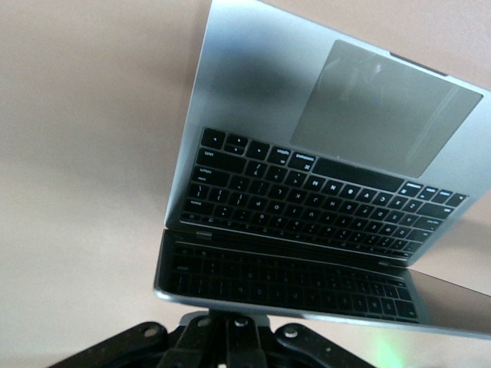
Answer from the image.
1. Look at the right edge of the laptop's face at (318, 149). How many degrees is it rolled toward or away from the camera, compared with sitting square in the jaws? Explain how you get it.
Normal (right, down, forward): [0.07, 0.60, -0.80]
Line between the fingertips: [1.00, -0.02, -0.01]
Result: away by 4 degrees
